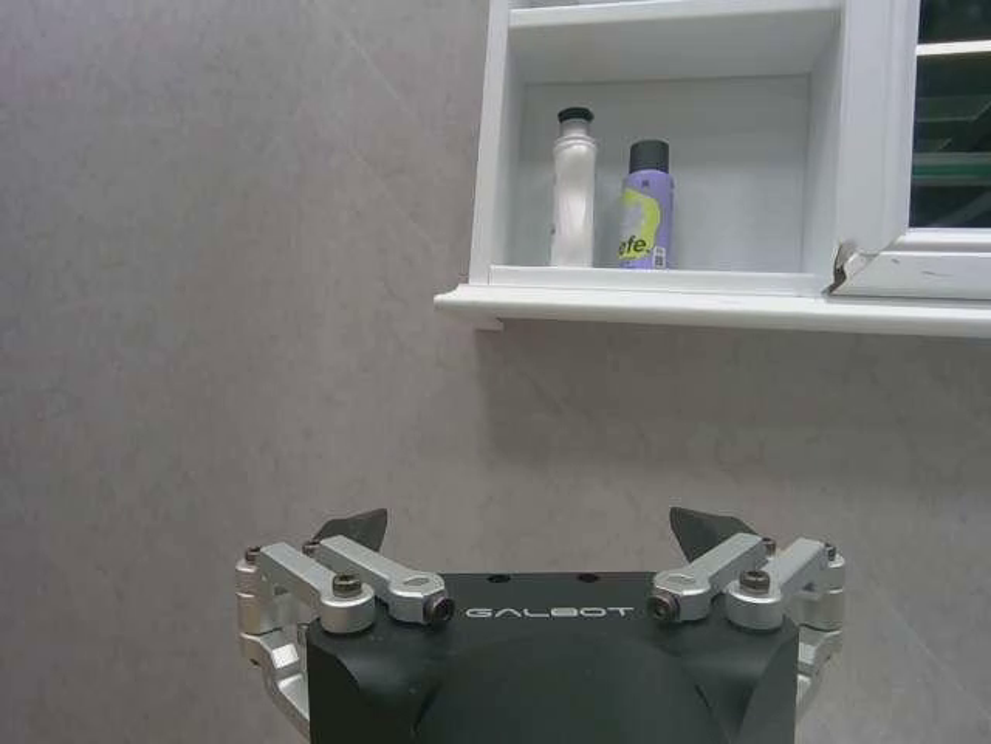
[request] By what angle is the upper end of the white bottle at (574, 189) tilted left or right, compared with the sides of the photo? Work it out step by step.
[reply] Ends: upper (574, 107); lower (573, 265)
Result: right by 1°
